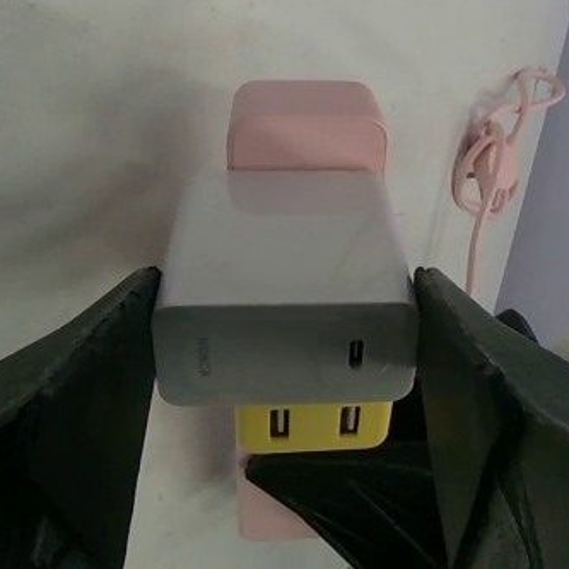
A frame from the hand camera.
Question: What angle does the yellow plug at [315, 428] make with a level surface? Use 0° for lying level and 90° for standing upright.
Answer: 54°

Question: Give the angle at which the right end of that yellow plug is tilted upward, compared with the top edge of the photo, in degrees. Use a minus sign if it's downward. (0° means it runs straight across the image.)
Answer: 3

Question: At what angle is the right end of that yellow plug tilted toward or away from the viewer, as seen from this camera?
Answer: 4° away

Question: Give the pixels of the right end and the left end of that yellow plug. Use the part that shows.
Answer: [393, 423] and [236, 432]

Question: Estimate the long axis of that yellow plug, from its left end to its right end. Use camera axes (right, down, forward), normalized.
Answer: [1.00, -0.03, 0.04]

